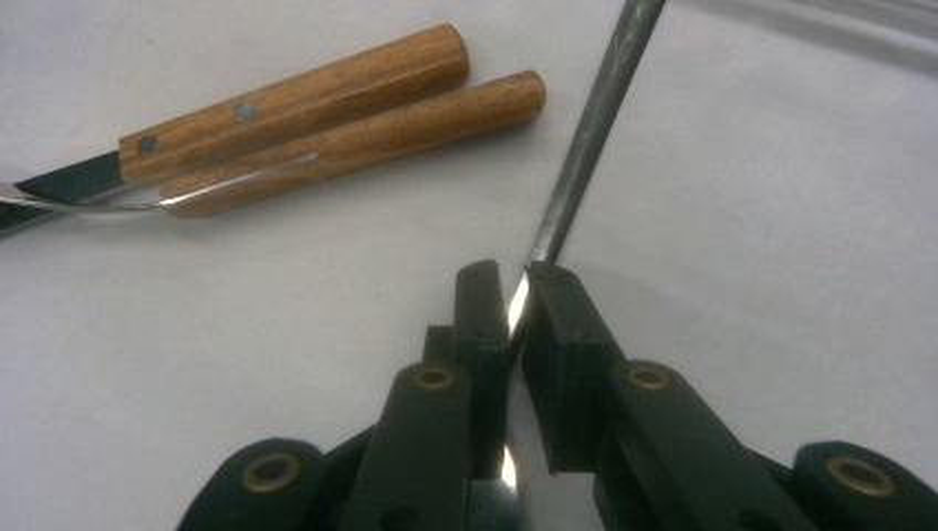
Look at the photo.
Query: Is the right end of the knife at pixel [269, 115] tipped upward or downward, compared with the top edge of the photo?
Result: up
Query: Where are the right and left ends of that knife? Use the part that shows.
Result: [465, 49] and [26, 197]
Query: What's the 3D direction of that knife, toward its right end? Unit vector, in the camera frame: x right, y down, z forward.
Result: [0.95, -0.31, -0.02]
